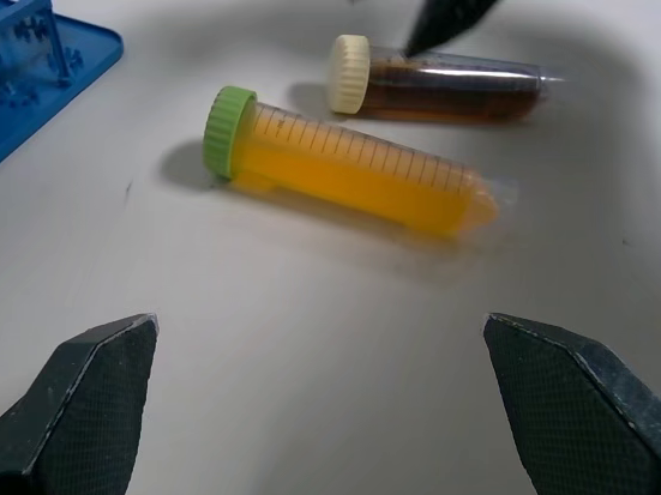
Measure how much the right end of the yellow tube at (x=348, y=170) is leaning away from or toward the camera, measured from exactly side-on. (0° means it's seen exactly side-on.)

toward the camera by 3°

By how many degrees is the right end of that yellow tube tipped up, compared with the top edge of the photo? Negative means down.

-19

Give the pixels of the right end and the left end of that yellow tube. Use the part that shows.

(x=494, y=219) and (x=207, y=122)

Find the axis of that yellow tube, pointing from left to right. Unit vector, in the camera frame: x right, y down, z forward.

(0.94, 0.34, -0.03)

